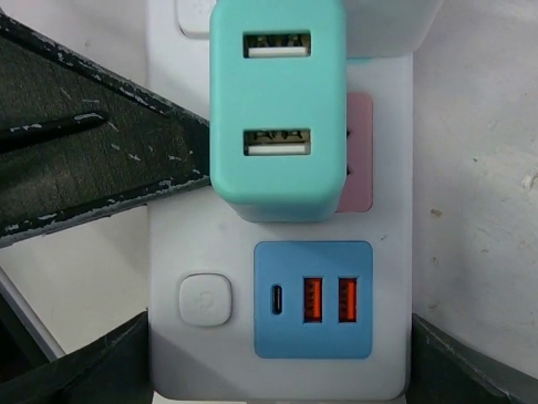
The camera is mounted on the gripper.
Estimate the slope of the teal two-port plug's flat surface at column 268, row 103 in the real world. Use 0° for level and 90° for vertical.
29 deg
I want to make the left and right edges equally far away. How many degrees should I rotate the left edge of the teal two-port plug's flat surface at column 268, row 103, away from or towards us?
Turn it towards us by 7 deg
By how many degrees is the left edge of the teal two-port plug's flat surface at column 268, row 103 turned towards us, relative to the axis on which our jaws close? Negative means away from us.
-4
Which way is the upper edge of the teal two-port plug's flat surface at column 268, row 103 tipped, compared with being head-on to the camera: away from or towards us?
Away
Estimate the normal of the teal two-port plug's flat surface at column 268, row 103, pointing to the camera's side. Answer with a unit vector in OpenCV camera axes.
x=-0.11, y=-0.18, z=-0.98
